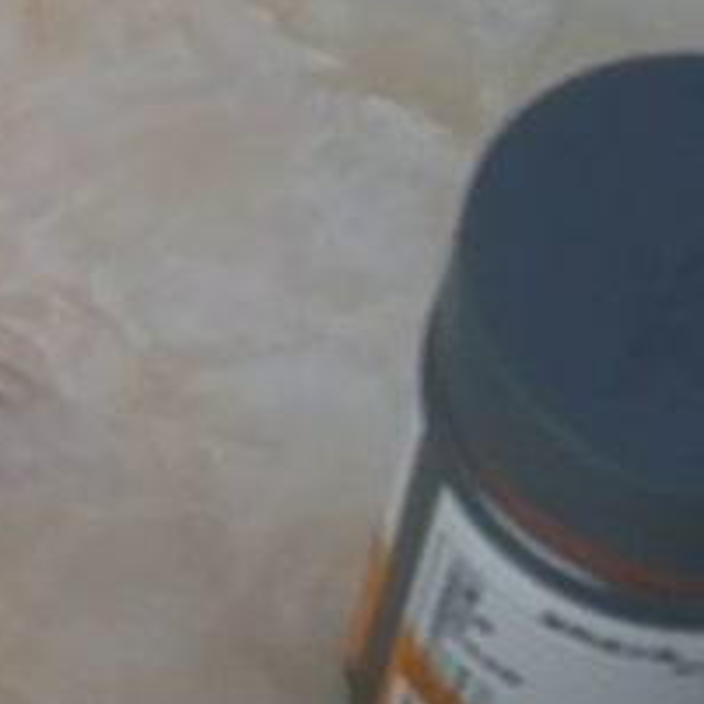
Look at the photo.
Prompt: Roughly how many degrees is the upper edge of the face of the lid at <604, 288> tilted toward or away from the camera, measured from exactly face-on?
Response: 32° away from the camera

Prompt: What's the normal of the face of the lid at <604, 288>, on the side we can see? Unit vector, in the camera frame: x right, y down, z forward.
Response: (0.06, -0.50, -0.87)

